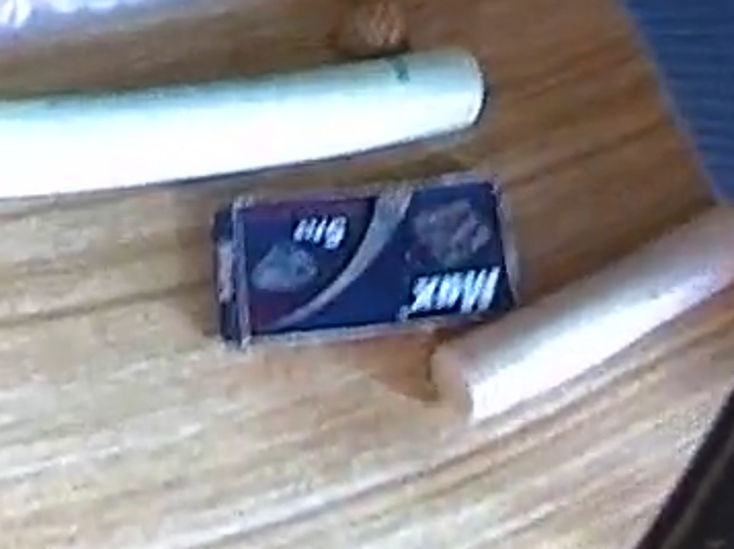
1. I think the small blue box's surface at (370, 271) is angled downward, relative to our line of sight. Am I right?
No
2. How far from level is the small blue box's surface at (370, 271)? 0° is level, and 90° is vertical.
3°
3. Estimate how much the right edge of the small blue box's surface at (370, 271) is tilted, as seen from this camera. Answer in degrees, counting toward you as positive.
-17
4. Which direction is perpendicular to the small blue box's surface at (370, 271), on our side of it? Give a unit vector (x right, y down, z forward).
x=0.29, y=-0.23, z=-0.93
